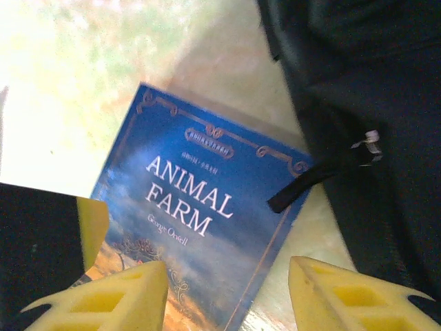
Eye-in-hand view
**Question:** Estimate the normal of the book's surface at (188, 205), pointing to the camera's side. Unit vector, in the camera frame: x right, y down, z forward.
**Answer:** x=-0.36, y=-0.10, z=-0.93

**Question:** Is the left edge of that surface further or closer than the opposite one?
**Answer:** further

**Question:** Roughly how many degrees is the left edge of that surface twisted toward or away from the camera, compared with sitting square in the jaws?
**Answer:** away by 20 deg

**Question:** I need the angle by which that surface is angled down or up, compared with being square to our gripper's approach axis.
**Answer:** up by 31 deg

